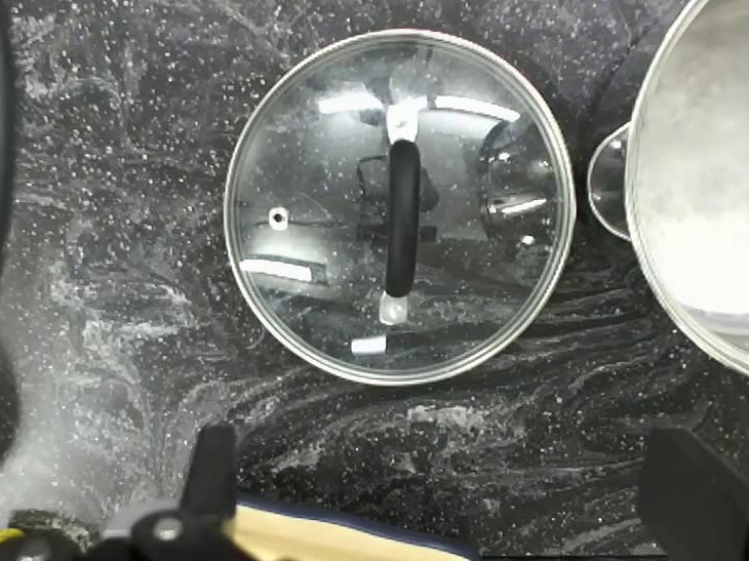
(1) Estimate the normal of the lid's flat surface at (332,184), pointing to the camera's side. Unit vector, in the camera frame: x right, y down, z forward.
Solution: x=0.02, y=0.12, z=-0.99
